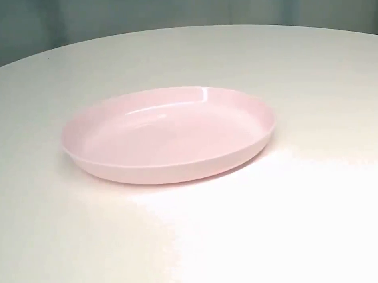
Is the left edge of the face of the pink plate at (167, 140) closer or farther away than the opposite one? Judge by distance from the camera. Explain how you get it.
Normal (right, down, forward): (-0.11, -0.90, -0.42)
Result: farther away
